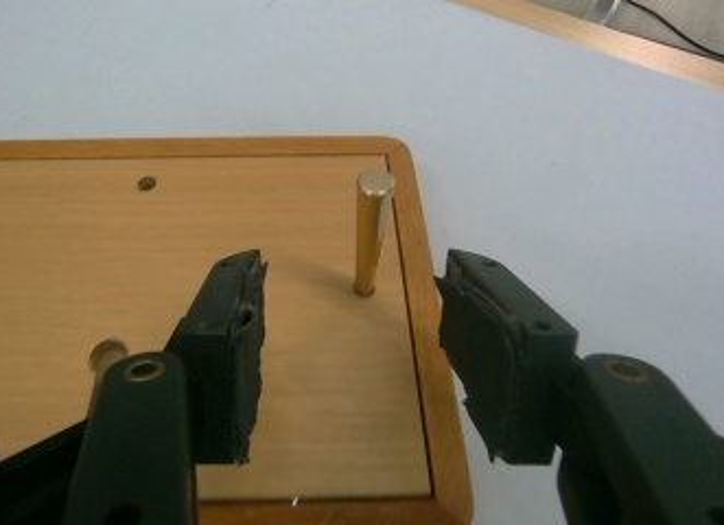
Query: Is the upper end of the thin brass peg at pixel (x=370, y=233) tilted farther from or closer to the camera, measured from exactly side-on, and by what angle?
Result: 53° closer
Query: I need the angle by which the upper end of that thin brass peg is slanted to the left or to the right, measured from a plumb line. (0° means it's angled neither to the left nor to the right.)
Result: 2° left
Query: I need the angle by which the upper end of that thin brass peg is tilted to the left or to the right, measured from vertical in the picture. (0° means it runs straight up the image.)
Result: 7° right
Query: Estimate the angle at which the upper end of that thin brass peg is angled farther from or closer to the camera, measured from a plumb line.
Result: 2° farther
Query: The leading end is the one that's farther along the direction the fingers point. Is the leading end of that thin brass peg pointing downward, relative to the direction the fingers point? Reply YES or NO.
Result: YES
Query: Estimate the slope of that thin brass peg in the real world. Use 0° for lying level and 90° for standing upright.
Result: 87°
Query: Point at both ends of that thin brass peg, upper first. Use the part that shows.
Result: (x=377, y=169) and (x=363, y=296)
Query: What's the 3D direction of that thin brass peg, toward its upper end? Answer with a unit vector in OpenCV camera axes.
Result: [0.06, -0.57, -0.82]
